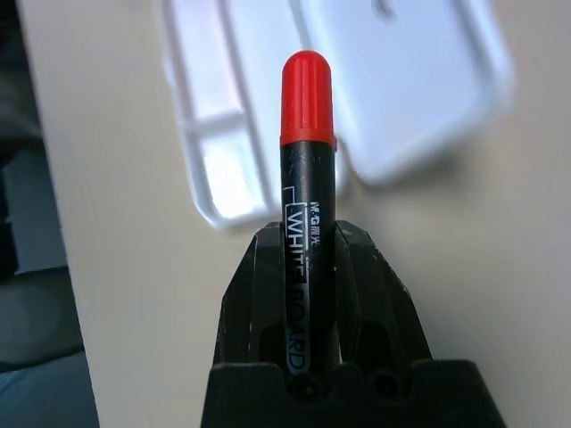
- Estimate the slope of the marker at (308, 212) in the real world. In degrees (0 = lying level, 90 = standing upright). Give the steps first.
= Ends: upper (302, 51); lower (313, 374)
Axis, lower to upper (right, down, forward): (-0.03, -0.99, 0.10)
Up: (-0.09, -0.17, -0.98)
Result: 4 deg
